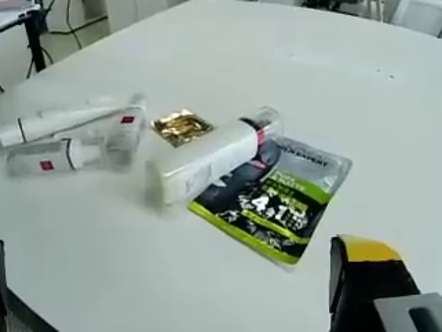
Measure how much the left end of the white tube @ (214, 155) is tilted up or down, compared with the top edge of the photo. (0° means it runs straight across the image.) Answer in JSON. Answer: {"direction": "down", "degrees": 31}
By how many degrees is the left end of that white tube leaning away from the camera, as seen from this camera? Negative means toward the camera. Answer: -32
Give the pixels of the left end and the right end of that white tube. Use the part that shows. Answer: (148, 193) and (278, 115)
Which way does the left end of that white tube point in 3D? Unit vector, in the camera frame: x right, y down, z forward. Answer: [-0.73, 0.46, -0.50]
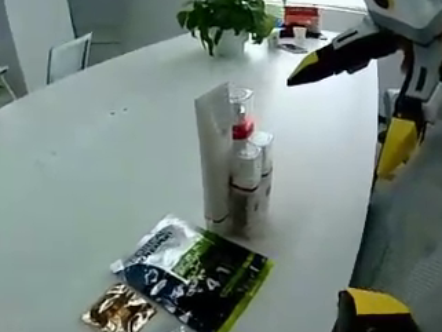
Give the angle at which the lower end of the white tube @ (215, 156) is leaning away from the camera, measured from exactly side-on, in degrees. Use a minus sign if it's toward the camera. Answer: 32
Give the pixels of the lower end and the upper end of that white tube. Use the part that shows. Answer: (215, 229) and (213, 83)
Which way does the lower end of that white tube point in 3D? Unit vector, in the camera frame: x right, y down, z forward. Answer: [0.00, 0.85, 0.52]
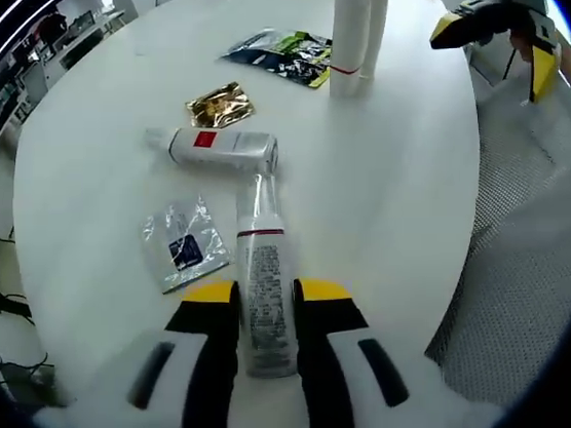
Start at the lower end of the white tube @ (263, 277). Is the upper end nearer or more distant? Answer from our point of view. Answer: more distant
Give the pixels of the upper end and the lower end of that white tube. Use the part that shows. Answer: (256, 174) and (272, 377)
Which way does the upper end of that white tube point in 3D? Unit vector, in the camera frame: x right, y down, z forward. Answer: [-0.12, -0.89, 0.44]
